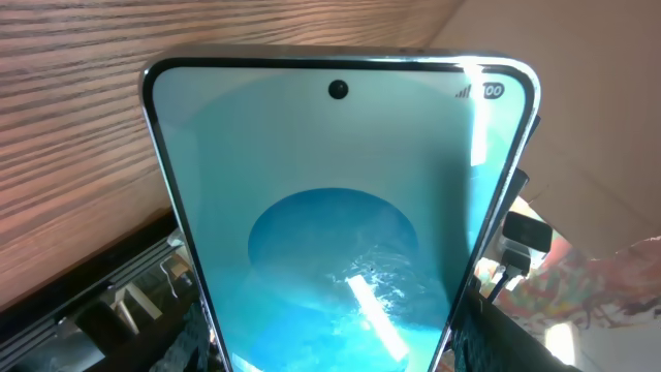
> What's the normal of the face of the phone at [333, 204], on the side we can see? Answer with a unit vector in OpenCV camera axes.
[-0.03, 0.50, -0.87]
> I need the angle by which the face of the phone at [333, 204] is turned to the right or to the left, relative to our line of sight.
1° to the left
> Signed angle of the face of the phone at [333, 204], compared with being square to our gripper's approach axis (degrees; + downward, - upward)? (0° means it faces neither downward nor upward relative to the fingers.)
4
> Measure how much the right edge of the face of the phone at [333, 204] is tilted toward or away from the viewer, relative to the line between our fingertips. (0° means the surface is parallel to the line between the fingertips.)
1° toward the viewer
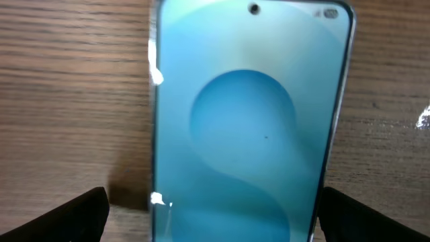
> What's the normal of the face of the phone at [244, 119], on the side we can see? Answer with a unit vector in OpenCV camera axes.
[-0.02, 0.20, -0.98]
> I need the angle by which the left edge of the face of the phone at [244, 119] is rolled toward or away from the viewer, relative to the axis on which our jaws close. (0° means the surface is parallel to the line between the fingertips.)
1° away from the viewer
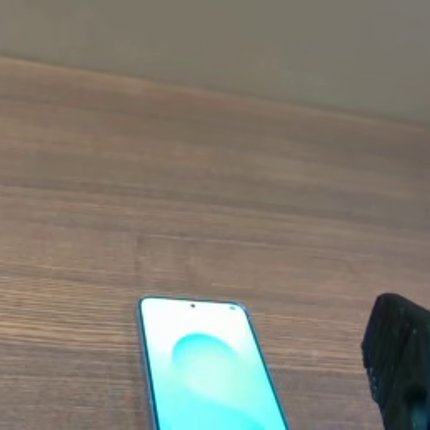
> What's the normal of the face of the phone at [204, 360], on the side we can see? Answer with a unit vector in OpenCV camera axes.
[0.27, -0.75, -0.60]
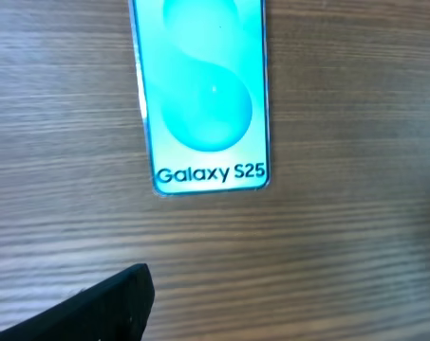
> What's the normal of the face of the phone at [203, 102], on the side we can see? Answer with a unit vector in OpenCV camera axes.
[-0.01, 0.24, -0.97]
